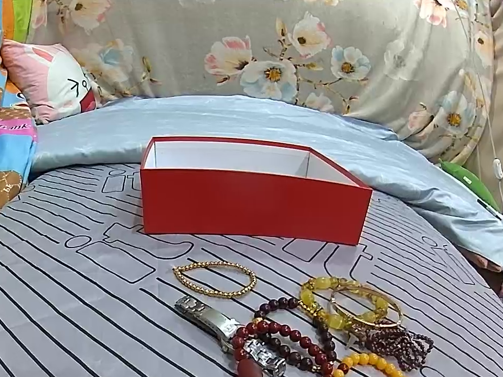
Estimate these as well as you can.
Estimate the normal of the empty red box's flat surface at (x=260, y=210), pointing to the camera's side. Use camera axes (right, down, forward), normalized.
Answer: [0.19, 0.36, -0.92]
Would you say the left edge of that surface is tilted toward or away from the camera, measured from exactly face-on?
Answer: toward the camera
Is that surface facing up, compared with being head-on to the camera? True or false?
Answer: false
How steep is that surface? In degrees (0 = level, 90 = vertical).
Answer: 89°
